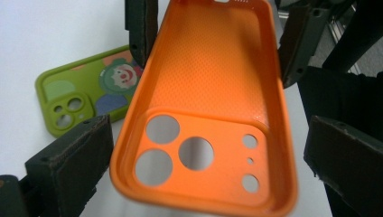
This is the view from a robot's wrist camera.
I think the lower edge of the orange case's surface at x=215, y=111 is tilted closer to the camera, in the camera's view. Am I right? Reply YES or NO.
YES
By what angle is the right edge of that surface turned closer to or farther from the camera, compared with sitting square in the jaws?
3 deg farther
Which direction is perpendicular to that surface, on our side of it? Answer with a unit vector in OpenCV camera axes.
x=0.05, y=-0.53, z=-0.85
